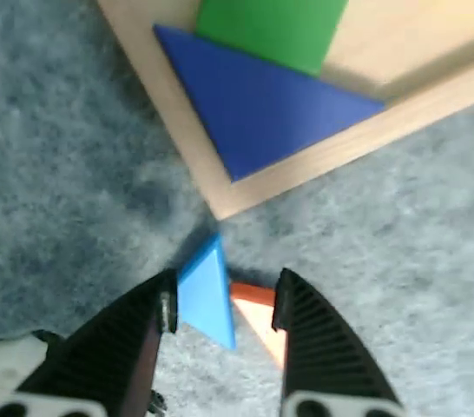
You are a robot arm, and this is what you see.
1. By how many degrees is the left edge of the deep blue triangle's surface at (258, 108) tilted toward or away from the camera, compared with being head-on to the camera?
toward the camera by 7 degrees
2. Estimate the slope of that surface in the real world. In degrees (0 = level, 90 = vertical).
1 degree
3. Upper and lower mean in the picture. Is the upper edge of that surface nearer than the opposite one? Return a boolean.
true
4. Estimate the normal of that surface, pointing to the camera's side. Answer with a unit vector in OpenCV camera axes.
(0.07, 0.40, -0.91)
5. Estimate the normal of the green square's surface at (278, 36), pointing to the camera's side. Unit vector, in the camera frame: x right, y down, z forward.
(0.07, 0.41, -0.91)
